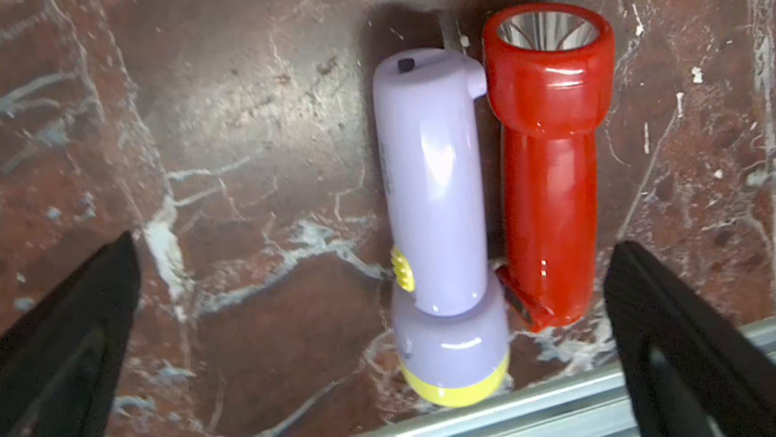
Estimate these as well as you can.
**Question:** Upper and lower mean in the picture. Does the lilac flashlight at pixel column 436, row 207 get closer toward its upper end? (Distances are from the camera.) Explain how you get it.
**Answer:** Ends: upper column 421, row 49; lower column 455, row 406
Axis, lower to upper (right, down, forward): [-0.11, -0.82, -0.57]
Result: Yep

